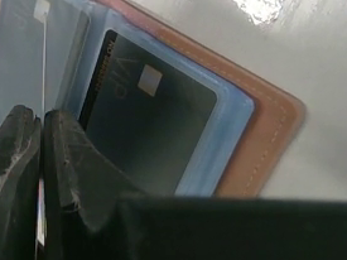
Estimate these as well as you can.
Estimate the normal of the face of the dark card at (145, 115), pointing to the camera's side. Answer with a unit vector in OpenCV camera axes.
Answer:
[-0.52, 0.29, -0.81]
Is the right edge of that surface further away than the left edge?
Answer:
no
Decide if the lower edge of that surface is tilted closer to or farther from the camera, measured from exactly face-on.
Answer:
farther
